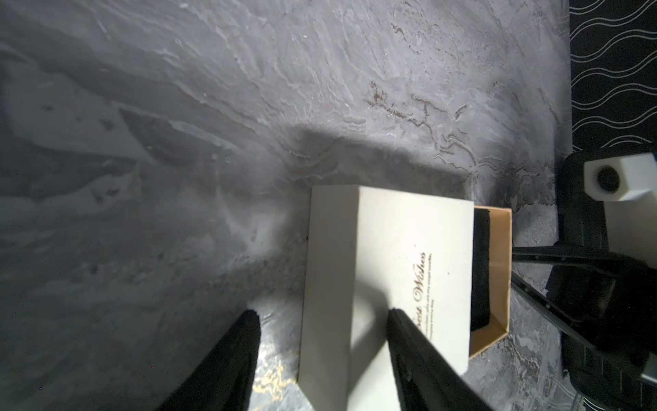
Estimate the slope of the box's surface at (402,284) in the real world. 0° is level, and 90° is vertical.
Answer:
1 deg.
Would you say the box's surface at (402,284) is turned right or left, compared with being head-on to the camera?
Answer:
Right.
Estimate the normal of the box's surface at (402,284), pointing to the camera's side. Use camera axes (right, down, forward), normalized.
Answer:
(0.56, 0.03, -0.83)
